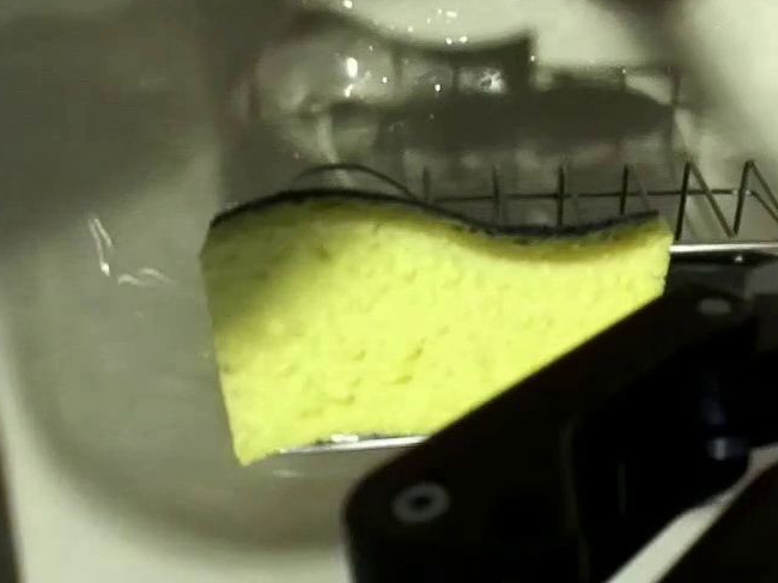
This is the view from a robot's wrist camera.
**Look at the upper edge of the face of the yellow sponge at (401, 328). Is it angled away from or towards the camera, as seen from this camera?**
Towards.

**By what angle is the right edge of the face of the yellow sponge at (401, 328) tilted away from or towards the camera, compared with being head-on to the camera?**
2° away.

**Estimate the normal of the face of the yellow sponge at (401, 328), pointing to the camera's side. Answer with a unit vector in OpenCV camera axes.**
x=0.01, y=0.58, z=-0.81

